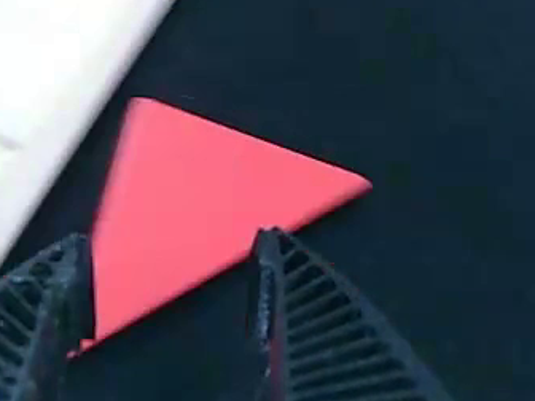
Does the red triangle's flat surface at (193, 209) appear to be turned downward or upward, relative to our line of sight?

upward

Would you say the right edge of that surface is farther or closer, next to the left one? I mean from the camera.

farther

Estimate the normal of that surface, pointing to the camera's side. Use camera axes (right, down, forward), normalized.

x=0.38, y=-0.28, z=-0.88

